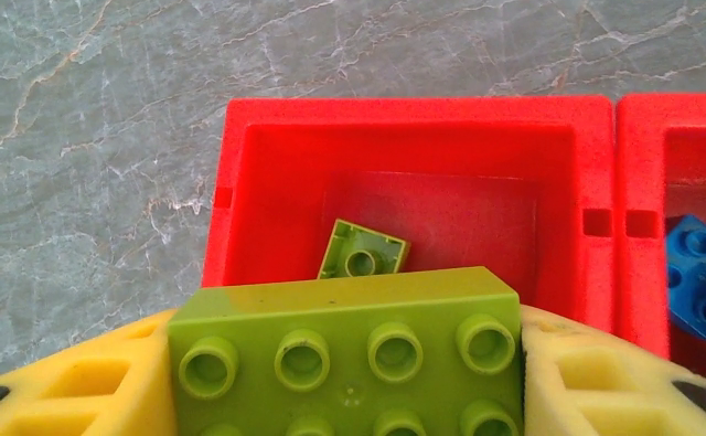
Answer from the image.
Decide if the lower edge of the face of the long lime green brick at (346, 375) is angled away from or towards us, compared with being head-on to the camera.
away
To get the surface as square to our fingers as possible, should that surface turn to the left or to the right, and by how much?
turn it left by 2 deg
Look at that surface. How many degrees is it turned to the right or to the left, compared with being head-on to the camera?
right by 1 deg
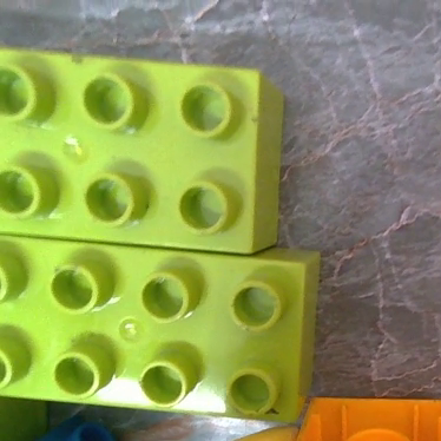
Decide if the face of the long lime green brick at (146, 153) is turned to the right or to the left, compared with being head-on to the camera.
left
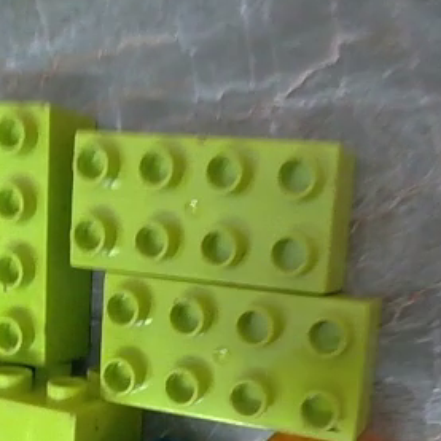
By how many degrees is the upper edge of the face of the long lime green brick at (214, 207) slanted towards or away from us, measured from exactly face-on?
away by 3 deg
